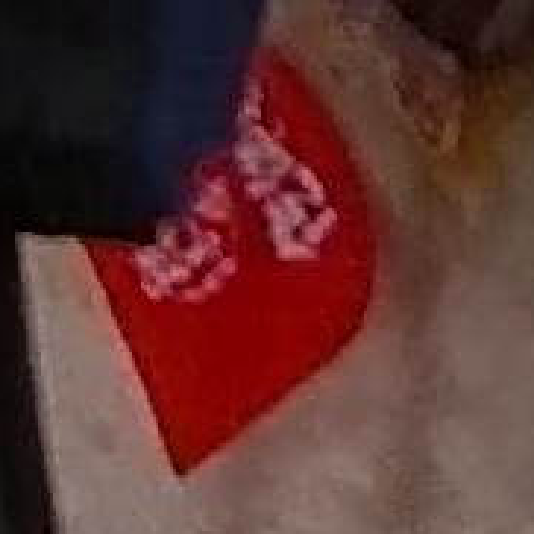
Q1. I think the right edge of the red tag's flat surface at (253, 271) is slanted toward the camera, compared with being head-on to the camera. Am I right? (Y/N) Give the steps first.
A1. Normal (right, down, forward): x=-0.58, y=0.03, z=-0.81
Result: Y

